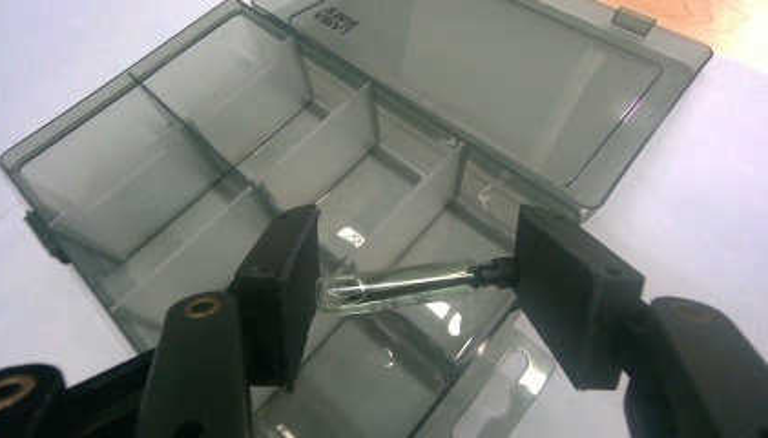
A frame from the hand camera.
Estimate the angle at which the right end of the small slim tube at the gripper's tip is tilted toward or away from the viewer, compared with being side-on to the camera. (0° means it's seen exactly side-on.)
3 degrees away
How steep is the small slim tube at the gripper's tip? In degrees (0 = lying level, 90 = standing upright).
1 degree
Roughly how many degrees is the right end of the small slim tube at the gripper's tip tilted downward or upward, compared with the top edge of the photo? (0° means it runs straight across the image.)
9 degrees up
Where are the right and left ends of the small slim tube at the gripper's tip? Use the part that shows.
(478,275) and (317,300)
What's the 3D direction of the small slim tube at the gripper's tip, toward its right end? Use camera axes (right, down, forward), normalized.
x=0.99, y=-0.15, z=0.03
